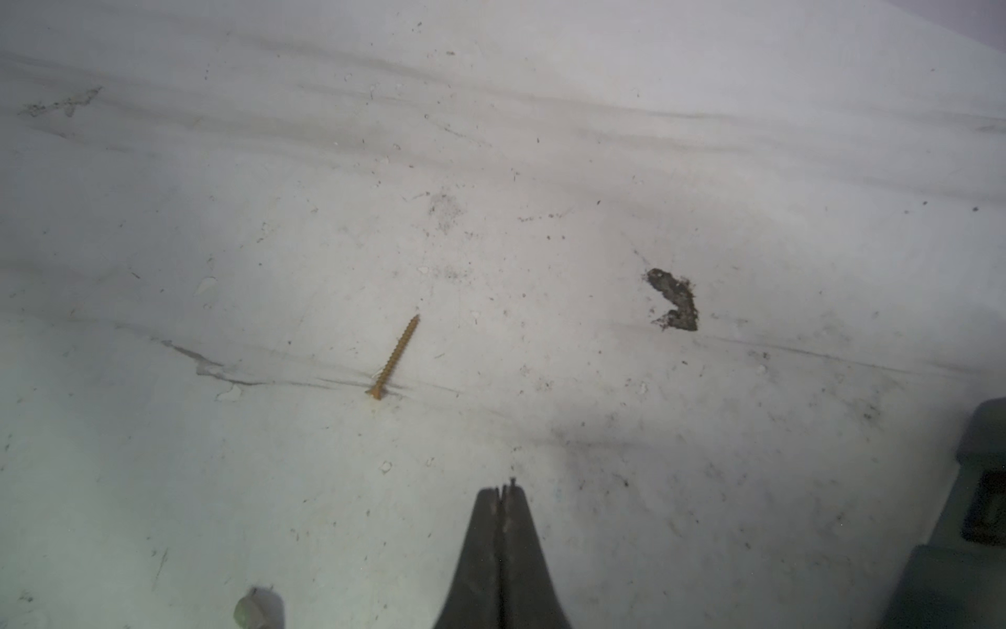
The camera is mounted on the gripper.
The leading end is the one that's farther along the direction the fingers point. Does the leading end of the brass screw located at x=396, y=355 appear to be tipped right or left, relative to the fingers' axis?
right

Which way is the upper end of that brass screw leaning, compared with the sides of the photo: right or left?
right

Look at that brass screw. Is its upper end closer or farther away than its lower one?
farther away

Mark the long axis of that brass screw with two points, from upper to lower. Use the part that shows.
x=418, y=315 and x=372, y=397

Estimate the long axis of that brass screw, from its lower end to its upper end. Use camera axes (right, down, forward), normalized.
(0.41, -0.83, 0.37)

